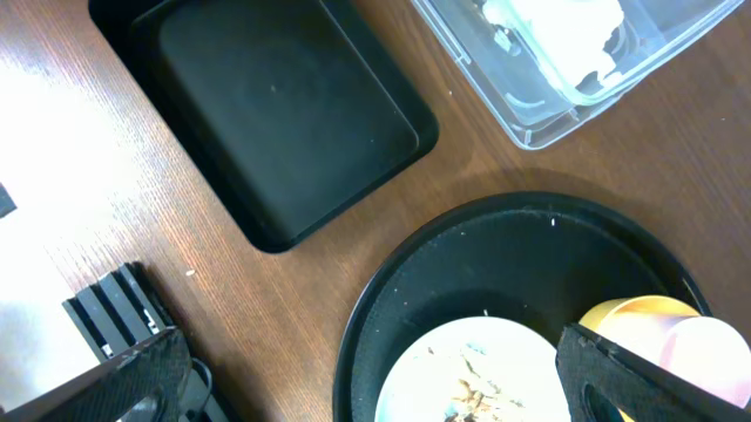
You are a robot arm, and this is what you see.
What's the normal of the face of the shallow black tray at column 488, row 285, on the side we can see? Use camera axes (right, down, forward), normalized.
[0.07, -0.06, -1.00]

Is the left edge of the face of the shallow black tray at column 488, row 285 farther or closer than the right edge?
closer

